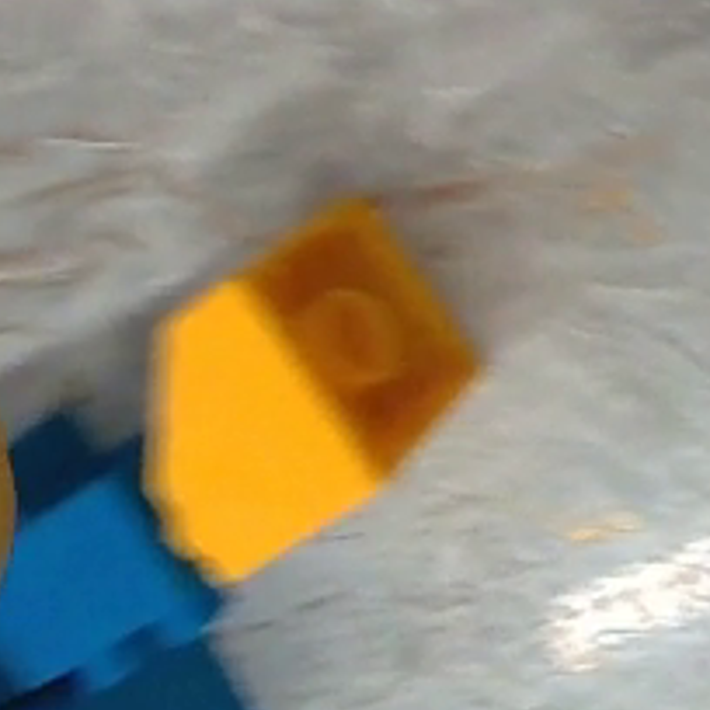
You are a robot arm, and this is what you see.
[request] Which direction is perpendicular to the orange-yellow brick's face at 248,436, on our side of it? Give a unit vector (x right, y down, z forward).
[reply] [-0.46, 0.38, -0.80]
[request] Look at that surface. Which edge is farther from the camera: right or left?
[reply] The left edge.
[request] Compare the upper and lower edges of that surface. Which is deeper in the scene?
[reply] The lower edge.
